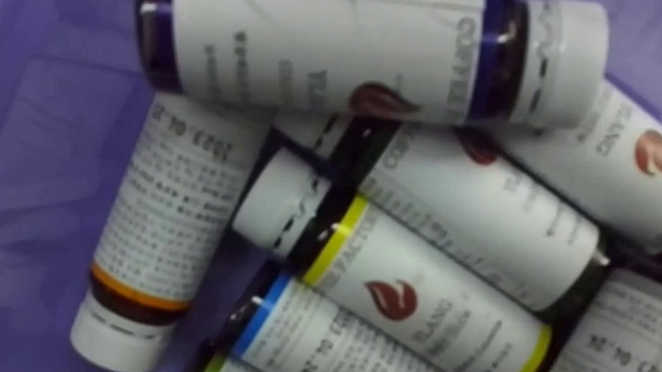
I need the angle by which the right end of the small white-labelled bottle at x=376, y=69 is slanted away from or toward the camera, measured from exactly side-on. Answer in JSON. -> {"direction": "away", "degrees": 3}
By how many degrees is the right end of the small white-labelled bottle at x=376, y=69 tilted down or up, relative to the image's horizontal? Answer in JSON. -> {"direction": "down", "degrees": 3}
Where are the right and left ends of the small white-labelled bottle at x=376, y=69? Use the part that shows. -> x=604, y=79 and x=140, y=58
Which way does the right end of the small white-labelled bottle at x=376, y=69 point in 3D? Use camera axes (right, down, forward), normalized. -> [1.00, 0.02, 0.00]
